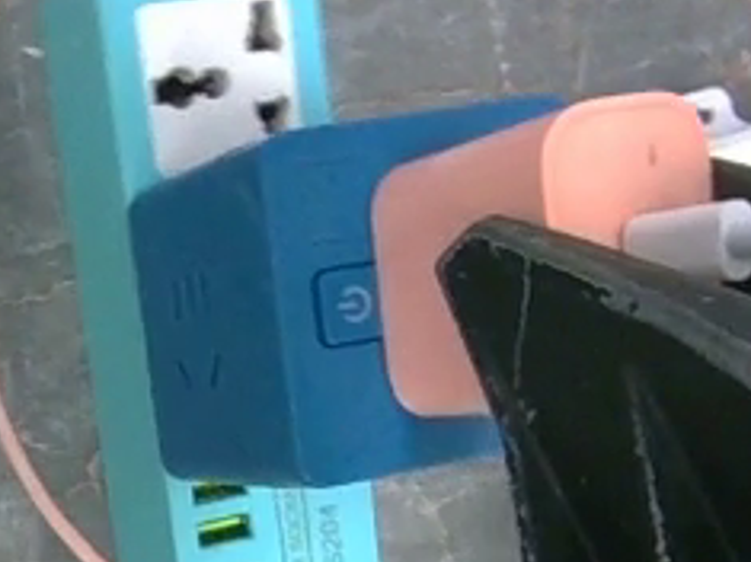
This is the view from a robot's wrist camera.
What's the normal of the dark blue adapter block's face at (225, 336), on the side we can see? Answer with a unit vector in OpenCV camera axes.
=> x=-0.82, y=0.11, z=-0.57
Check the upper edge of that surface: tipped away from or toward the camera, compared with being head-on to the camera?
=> toward
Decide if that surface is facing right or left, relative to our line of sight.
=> left
